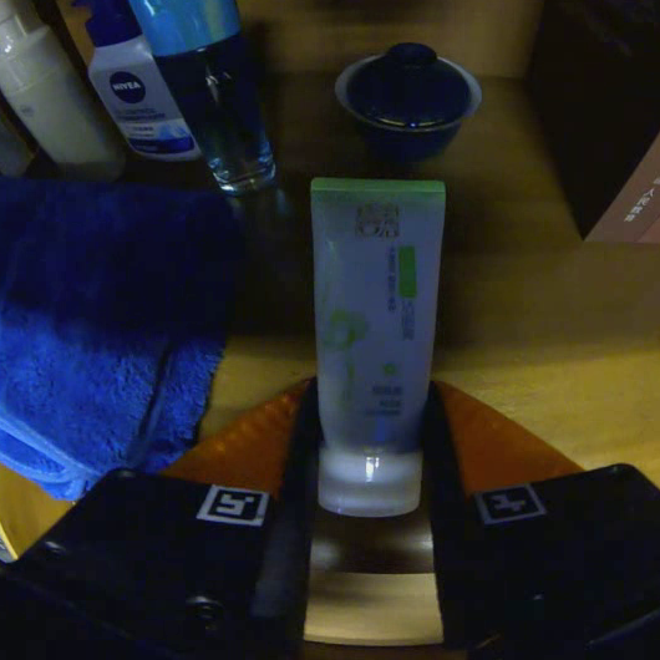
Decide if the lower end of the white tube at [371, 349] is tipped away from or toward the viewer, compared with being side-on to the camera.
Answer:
Away from the viewer.
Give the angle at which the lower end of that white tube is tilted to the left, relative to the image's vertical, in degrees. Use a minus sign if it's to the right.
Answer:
1
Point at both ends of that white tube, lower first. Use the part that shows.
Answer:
[367, 517] and [375, 178]
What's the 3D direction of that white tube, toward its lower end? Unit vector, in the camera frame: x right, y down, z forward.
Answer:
[0.00, 0.95, 0.32]
